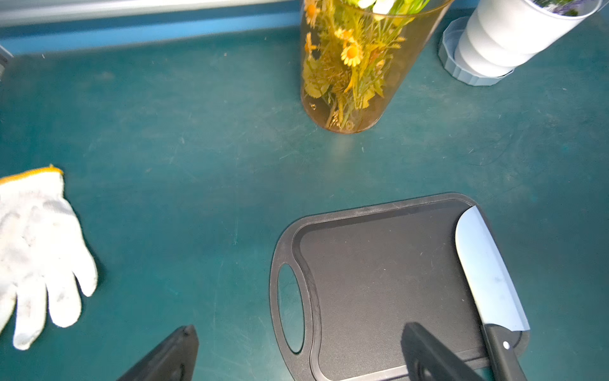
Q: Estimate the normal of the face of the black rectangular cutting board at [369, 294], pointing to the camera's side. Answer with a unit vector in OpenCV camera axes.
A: (0.06, -0.35, -0.94)
